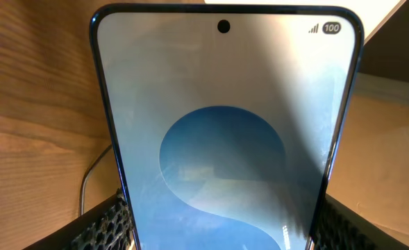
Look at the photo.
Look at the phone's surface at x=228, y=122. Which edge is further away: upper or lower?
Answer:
lower
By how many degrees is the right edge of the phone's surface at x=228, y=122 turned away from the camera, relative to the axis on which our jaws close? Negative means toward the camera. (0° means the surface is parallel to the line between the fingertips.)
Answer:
0
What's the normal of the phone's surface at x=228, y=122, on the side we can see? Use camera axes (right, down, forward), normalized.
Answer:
x=-0.08, y=0.37, z=-0.92
